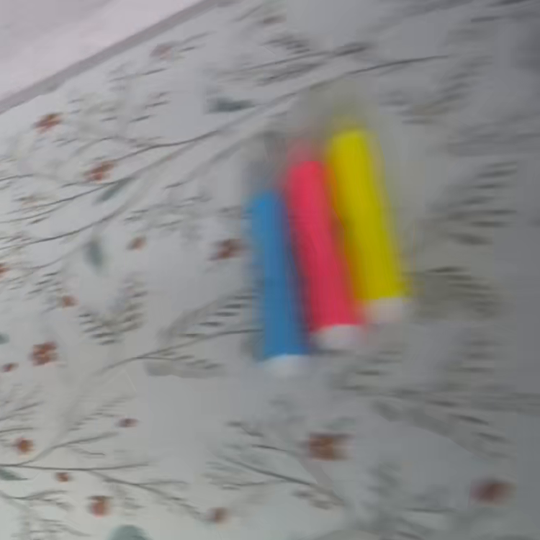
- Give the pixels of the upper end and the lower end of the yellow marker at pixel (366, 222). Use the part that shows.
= (345, 120) and (386, 322)
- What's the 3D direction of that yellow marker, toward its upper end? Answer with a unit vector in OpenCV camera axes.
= x=-0.15, y=-0.82, z=0.55
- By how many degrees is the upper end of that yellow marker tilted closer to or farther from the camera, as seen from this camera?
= 36 degrees farther from the camera
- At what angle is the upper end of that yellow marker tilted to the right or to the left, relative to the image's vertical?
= 11 degrees to the left
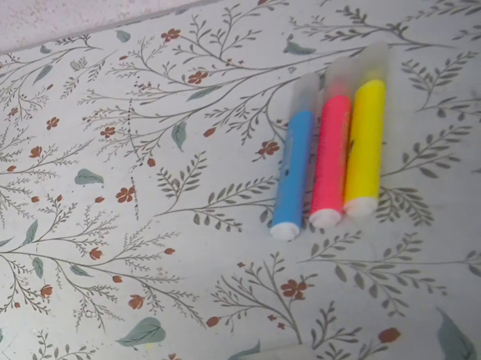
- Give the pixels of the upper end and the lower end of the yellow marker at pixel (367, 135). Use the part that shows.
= (376, 43) and (359, 218)
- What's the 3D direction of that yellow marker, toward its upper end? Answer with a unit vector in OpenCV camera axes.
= x=0.09, y=-0.74, z=0.66
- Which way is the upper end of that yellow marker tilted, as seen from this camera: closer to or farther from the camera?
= Farther from the camera
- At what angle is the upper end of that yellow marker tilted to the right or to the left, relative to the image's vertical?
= 6 degrees to the right
